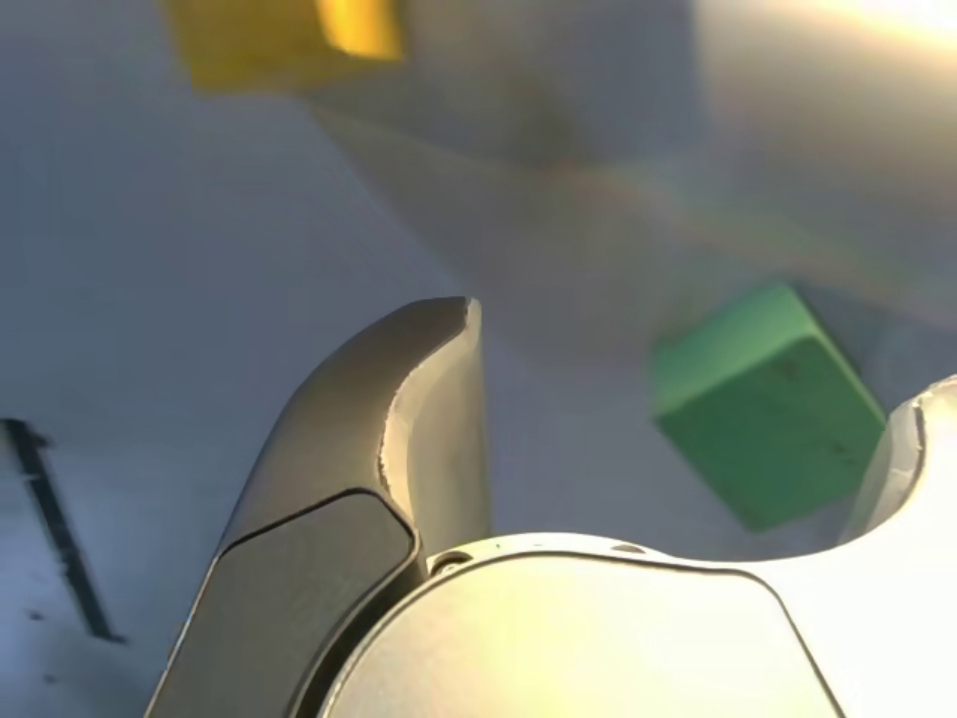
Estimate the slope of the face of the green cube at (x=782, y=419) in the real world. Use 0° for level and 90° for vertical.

3 deg

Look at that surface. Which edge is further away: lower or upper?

The lower edge

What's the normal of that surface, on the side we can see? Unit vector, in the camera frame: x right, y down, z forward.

x=-0.24, y=0.39, z=-0.89

